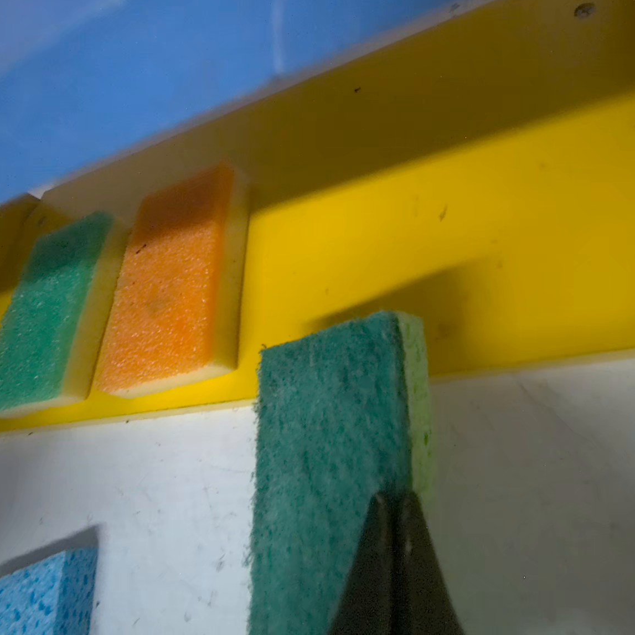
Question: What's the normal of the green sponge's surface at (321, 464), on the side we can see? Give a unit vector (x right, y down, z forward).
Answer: [-0.70, -0.22, -0.68]

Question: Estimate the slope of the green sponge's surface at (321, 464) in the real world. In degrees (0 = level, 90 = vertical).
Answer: 14°

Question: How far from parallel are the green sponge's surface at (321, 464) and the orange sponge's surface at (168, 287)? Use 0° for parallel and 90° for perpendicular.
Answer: 14°

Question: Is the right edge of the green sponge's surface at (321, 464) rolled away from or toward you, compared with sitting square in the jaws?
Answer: Toward

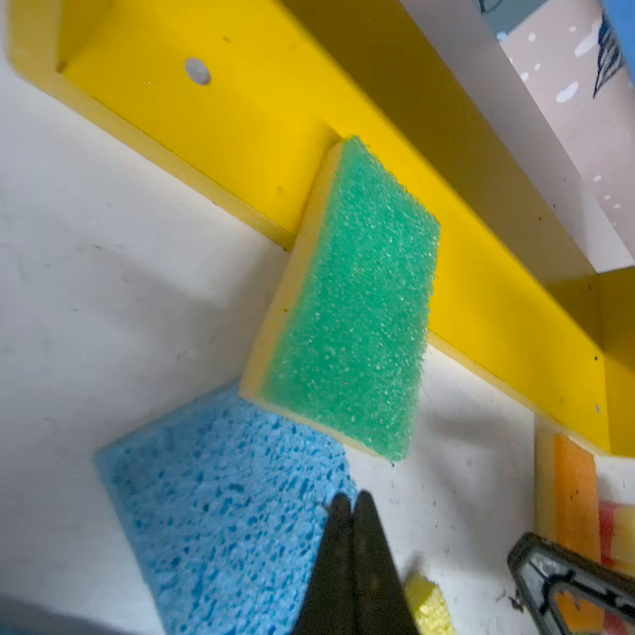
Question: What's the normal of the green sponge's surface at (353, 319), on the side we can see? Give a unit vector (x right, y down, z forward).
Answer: [0.59, -0.16, -0.79]

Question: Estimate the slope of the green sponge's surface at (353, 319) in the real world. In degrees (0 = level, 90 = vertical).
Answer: 1°

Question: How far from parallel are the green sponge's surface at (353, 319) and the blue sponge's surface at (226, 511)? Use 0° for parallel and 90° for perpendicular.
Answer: 1°

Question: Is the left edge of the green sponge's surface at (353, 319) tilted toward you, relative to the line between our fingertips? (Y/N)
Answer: Y

